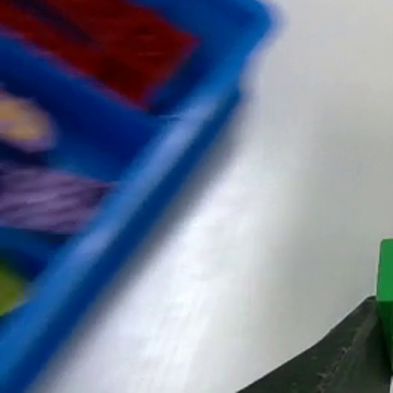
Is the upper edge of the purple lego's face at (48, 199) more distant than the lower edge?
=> yep
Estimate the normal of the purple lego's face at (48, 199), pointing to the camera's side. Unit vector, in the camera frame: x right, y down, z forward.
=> (0.08, -0.41, -0.91)
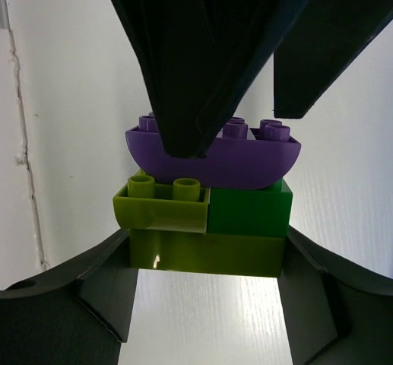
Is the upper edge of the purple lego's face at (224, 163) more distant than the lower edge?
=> nope
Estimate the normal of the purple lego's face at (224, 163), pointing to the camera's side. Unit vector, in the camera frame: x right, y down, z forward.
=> (-0.07, 0.35, -0.93)
